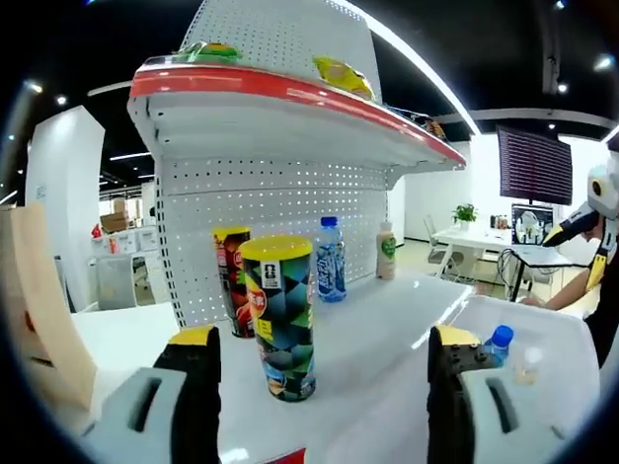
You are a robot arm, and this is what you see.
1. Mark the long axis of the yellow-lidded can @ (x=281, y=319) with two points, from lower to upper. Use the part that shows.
(x=293, y=401) and (x=275, y=235)
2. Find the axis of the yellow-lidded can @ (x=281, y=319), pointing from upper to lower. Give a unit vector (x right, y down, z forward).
x=0.01, y=0.99, z=0.16
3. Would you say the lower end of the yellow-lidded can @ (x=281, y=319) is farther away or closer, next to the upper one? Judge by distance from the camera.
Farther away
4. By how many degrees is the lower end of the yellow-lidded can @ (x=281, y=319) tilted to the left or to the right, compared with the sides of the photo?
Right by 6°
